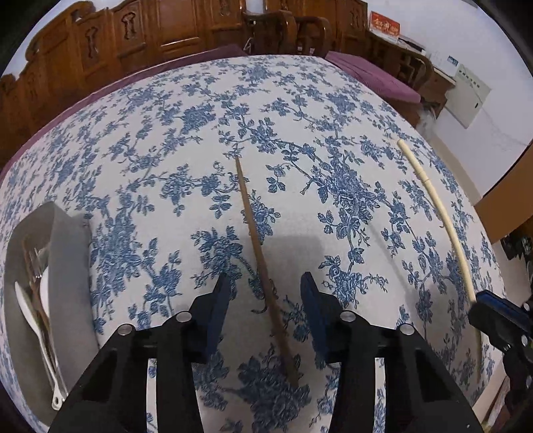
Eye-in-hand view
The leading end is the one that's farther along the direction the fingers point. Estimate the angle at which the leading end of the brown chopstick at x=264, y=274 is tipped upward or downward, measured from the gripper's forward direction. upward by 49°
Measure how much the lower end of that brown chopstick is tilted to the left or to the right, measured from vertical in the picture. to the right by 14°
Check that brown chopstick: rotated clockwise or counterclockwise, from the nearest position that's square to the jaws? counterclockwise
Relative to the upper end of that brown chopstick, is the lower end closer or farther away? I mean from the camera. closer
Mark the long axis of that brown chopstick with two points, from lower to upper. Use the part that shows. x=295, y=387 and x=235, y=158
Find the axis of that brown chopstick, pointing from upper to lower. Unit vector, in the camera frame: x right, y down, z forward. x=0.24, y=0.85, z=-0.47
